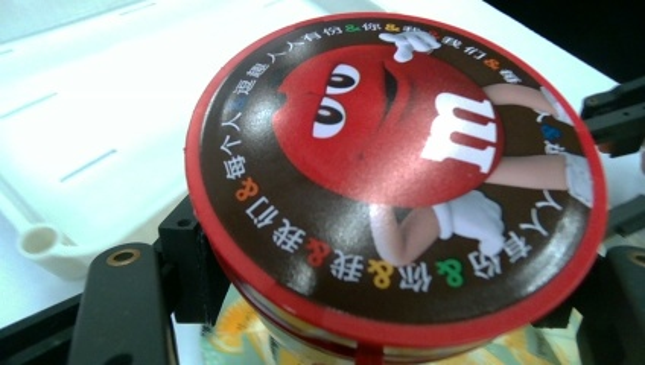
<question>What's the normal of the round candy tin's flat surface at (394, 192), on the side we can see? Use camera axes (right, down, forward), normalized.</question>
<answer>[0.02, -0.51, -0.86]</answer>
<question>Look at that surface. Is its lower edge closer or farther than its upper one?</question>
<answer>Closer.</answer>
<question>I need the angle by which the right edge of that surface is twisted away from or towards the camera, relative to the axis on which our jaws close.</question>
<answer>Away by 1°.</answer>
